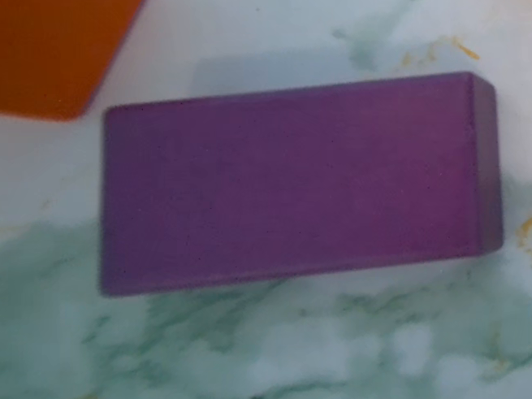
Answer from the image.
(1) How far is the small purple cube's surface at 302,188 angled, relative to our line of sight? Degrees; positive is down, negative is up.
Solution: -2
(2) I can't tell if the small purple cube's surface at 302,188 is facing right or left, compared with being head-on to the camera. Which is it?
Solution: Left
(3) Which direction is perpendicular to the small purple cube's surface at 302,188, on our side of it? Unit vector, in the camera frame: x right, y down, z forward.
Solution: [-0.55, -0.02, -0.83]
